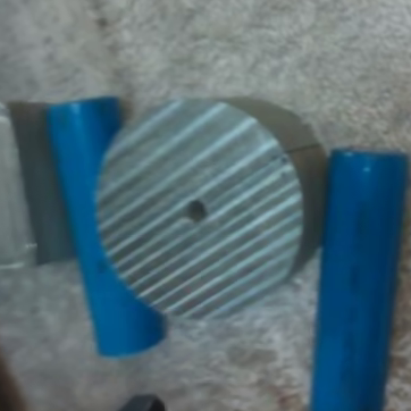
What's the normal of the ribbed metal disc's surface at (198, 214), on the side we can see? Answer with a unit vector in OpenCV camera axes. x=-0.39, y=0.14, z=-0.91
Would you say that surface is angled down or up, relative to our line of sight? Down.
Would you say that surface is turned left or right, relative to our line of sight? Left.
